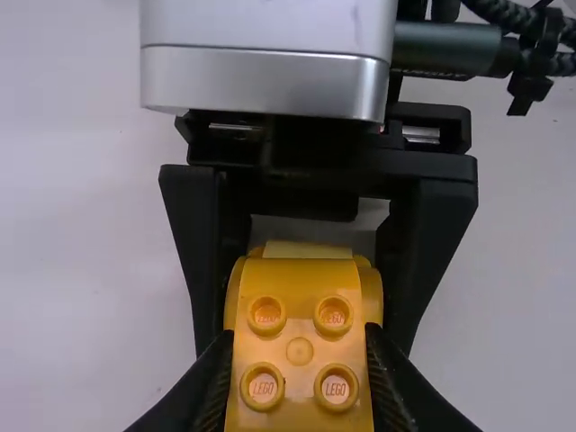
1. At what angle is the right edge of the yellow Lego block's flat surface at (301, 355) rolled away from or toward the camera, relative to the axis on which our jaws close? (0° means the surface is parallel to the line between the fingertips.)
Away from the camera by 1 degree
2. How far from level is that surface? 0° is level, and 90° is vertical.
8 degrees
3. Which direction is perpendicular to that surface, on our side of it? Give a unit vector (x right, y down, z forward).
[-0.01, -0.48, -0.88]
